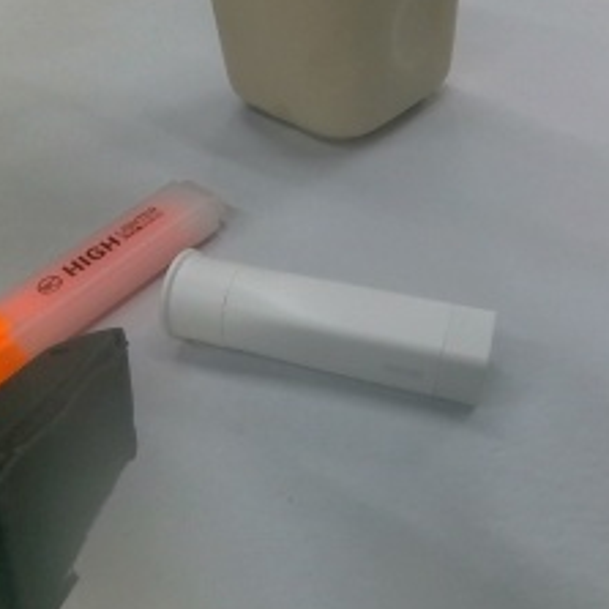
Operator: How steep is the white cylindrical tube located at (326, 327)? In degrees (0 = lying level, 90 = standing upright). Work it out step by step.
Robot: Ends: right (488, 363); left (162, 290)
Axis, left to right (right, down, forward): x=0.95, y=0.21, z=-0.23
Up: x=-0.10, y=-0.68, z=-0.73
Result: 4 degrees
